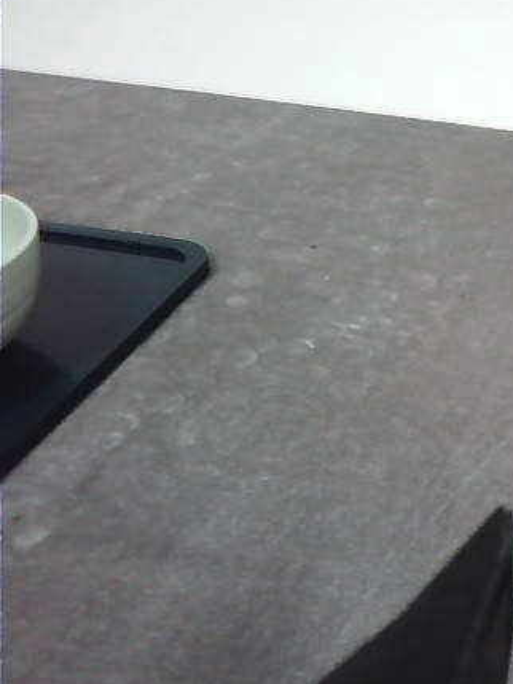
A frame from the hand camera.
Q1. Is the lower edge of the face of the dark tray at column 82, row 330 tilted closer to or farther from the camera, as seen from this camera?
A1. Closer.

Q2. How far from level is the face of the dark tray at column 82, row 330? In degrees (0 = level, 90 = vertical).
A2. 3 degrees.

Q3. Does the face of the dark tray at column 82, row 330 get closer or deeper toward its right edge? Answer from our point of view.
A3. Closer.

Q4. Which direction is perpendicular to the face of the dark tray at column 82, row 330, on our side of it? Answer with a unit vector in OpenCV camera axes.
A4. x=-0.14, y=-0.84, z=-0.53

